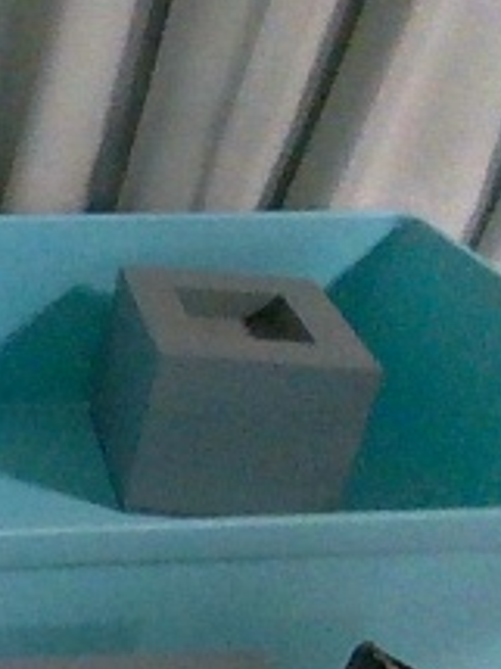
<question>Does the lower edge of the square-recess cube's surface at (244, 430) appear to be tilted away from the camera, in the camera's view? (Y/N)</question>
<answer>Y</answer>
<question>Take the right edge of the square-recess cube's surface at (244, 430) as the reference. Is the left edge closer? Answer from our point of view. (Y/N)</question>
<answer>Y</answer>
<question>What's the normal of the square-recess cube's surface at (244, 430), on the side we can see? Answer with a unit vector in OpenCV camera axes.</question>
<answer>x=0.20, y=0.49, z=-0.85</answer>
